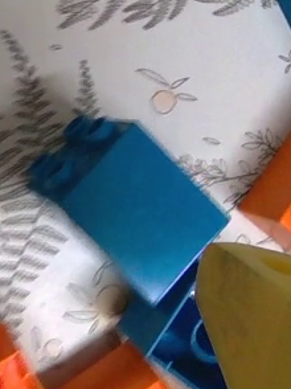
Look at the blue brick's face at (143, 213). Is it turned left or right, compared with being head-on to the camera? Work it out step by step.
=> Normal (right, down, forward): x=0.44, y=0.14, z=-0.89
Result: right
